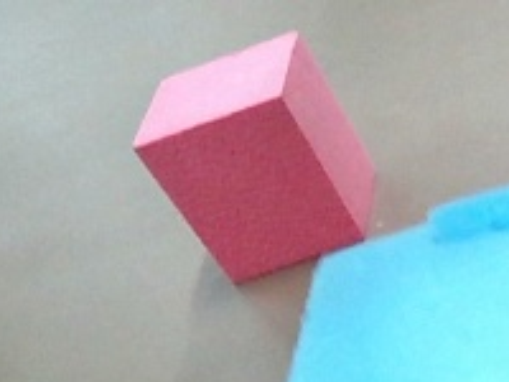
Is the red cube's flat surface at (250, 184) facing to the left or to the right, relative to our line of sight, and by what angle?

To the left by 11°.

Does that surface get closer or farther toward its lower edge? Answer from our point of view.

Farther.

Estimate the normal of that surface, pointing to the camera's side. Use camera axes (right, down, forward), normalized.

(-0.16, 0.49, -0.86)

